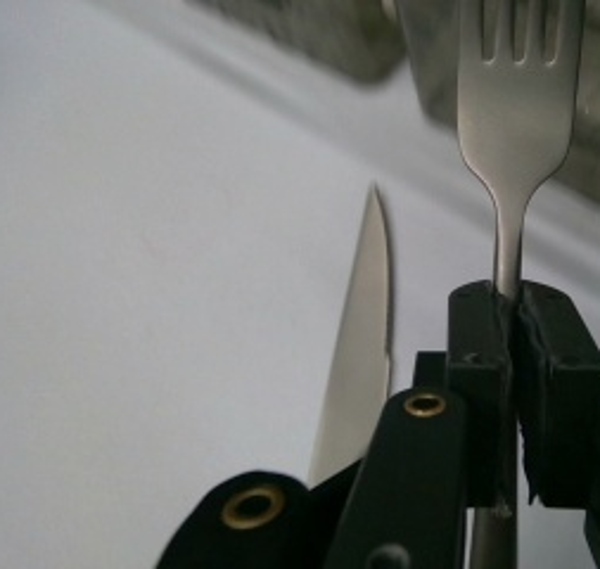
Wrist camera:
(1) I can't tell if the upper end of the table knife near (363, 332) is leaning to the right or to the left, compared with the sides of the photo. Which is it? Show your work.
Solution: Ends: upper (386, 186); lower (339, 488)
Result: Right
